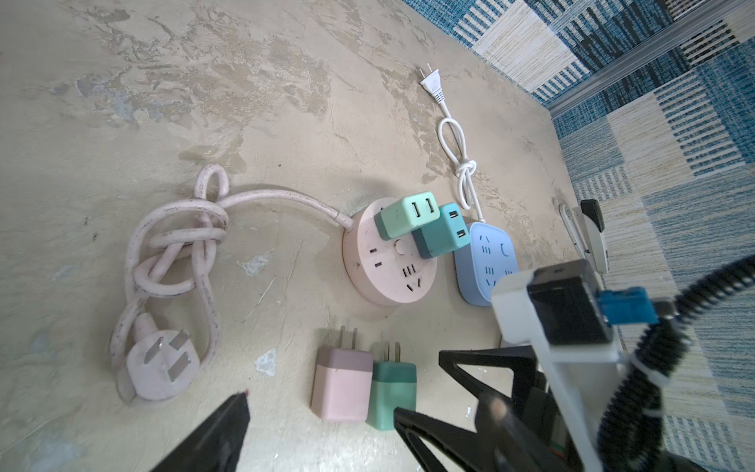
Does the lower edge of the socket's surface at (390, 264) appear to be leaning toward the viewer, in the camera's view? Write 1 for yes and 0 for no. 1
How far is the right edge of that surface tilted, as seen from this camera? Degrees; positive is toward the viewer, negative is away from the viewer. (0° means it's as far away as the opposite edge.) -38
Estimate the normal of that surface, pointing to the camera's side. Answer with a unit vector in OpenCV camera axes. (0.57, -0.27, -0.78)
